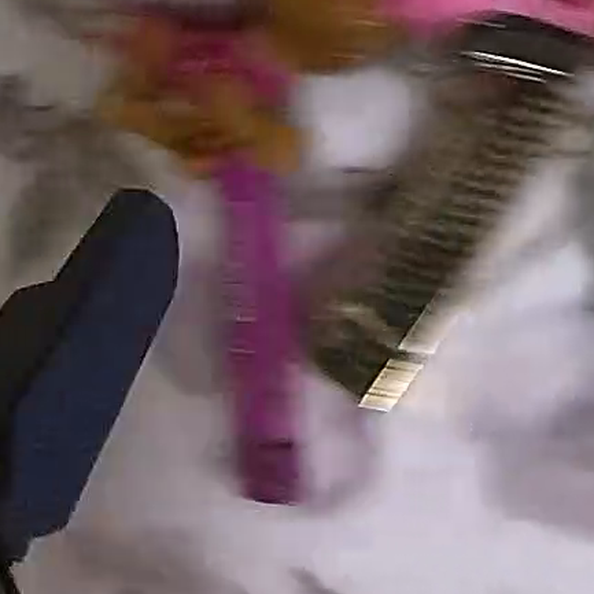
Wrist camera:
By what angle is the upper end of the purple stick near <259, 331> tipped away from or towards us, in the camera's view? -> towards us by 7°
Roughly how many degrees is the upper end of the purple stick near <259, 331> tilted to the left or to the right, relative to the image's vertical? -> to the left by 4°
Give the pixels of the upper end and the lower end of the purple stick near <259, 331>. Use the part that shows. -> <252, 156> and <274, 503>
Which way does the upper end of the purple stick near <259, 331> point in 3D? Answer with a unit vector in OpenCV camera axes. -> x=-0.04, y=-1.00, z=-0.08
